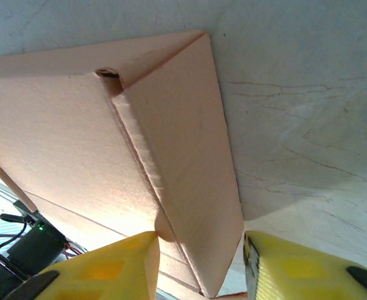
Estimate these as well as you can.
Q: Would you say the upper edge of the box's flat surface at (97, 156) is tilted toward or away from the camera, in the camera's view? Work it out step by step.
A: Normal (right, down, forward): (-0.52, 0.60, -0.61)
Result: Toward.
